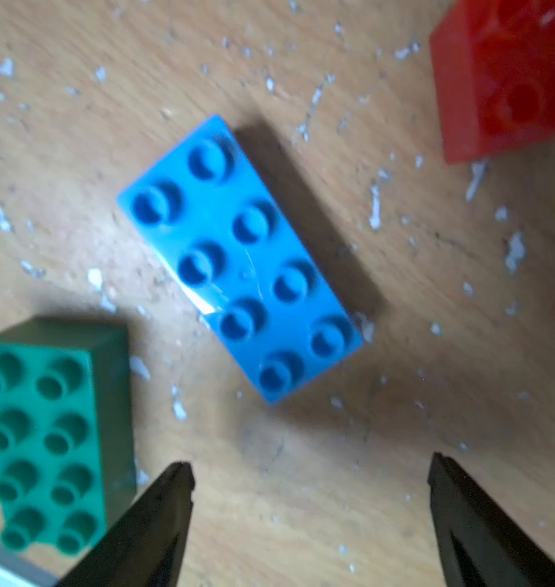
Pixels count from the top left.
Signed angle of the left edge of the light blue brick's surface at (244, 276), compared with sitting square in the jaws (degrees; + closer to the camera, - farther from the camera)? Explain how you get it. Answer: Normal (right, down, forward): [-0.02, 0.28, -0.96]
Line between the fingertips: [1.00, 0.01, -0.08]
Result: 3
